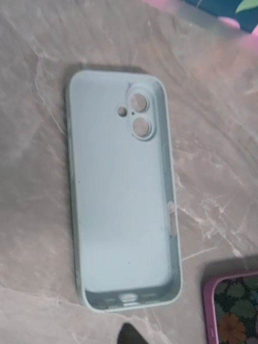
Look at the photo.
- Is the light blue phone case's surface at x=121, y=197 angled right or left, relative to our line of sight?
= Right
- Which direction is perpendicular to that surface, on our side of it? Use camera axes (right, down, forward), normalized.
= [0.54, -0.19, -0.82]
